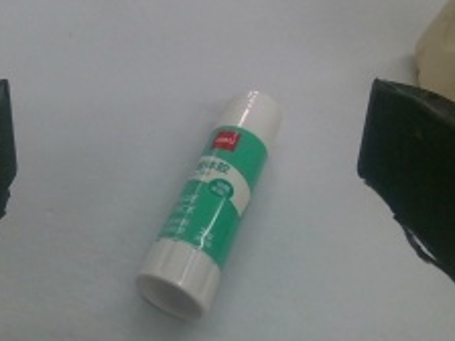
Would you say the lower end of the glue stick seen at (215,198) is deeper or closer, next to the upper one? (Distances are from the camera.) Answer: closer
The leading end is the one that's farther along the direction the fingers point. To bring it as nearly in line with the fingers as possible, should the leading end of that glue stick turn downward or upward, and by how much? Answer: turn it 26° down
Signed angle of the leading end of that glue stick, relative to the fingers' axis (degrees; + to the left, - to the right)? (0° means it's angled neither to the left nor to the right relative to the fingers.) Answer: -28
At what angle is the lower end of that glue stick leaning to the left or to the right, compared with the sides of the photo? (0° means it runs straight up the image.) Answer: 23° left
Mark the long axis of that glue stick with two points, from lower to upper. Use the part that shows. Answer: (167,311) and (260,92)
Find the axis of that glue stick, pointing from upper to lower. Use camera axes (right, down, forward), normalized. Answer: (-0.32, 0.73, -0.60)
